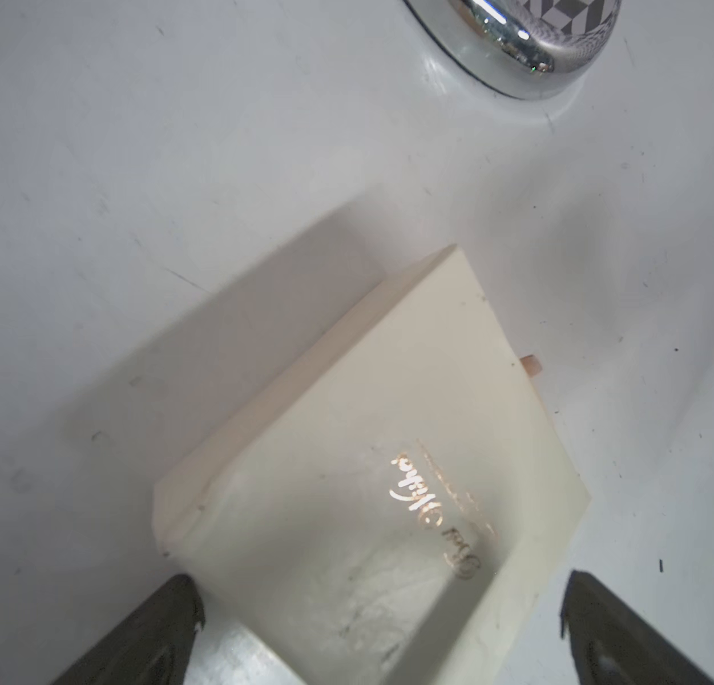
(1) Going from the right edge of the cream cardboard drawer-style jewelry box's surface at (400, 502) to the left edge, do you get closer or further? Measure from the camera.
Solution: closer
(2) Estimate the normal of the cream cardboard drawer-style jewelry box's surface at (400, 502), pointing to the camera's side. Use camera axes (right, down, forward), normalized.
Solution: (0.51, -0.13, -0.85)
